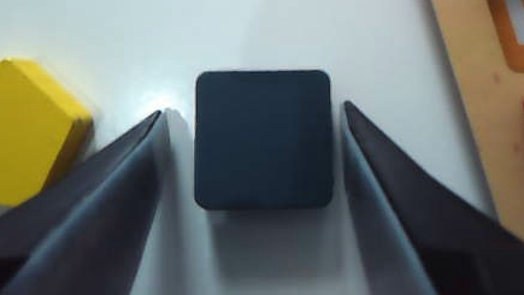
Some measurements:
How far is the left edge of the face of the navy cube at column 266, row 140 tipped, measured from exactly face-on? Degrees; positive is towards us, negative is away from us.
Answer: -3
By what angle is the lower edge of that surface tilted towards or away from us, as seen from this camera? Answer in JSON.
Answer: {"direction": "away", "degrees": 8}
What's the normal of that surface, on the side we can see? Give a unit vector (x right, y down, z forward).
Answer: [-0.06, 0.15, -0.99]
